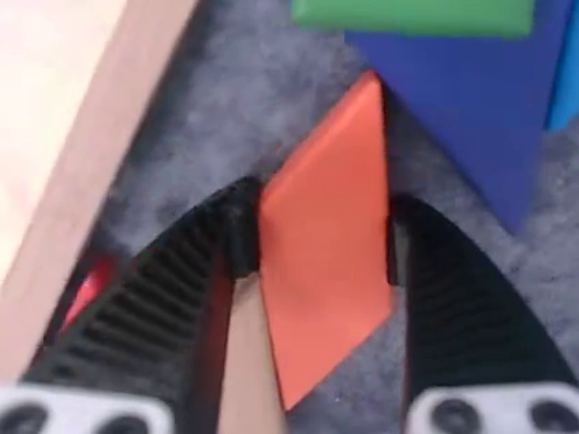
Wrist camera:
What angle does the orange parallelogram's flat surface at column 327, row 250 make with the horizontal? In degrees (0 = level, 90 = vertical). 4°
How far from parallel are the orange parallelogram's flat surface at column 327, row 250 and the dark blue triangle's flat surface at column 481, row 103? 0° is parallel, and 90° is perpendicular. 4°
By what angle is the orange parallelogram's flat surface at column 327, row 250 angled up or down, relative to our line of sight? down by 36°
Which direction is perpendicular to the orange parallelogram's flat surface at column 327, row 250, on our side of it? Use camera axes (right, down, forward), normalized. [-0.02, 0.54, -0.84]
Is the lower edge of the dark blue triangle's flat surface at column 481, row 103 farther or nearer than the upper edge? farther
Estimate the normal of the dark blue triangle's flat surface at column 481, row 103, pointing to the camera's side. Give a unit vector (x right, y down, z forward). [0.00, 0.48, -0.88]
